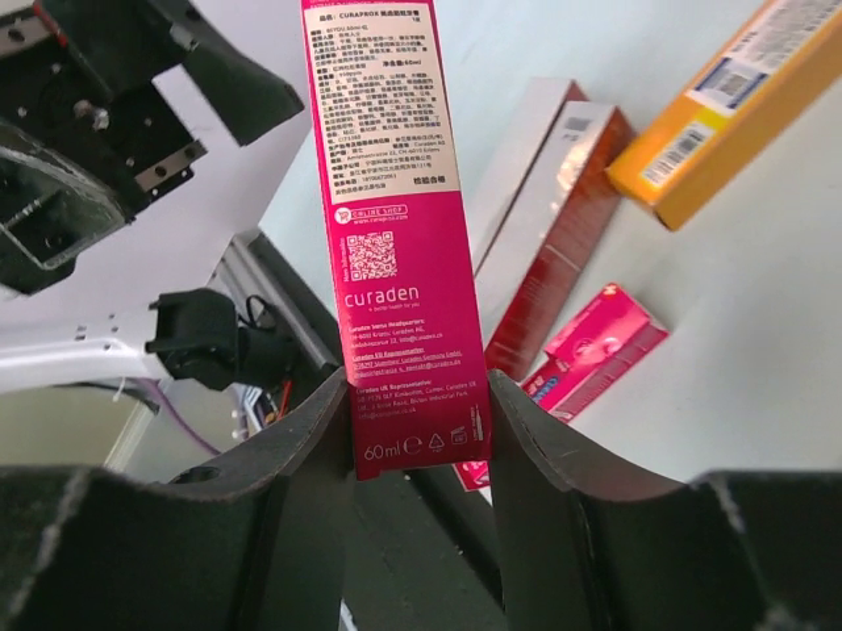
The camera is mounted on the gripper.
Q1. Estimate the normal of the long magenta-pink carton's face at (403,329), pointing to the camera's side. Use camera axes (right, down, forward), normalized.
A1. [0.12, -0.07, -0.99]

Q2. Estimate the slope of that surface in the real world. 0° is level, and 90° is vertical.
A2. 52°

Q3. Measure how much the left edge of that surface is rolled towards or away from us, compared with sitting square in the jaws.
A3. towards us by 8°

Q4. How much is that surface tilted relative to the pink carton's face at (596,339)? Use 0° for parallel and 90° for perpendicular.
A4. 49°

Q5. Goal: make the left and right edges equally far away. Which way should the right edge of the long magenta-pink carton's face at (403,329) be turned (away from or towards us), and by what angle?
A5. turn it towards us by 5°

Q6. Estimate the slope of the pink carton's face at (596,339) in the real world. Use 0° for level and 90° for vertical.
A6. 6°

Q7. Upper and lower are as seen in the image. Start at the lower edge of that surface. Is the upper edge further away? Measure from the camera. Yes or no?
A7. yes

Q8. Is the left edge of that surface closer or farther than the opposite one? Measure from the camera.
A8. farther

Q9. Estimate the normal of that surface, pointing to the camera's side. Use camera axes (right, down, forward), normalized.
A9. [-0.66, -0.20, -0.72]

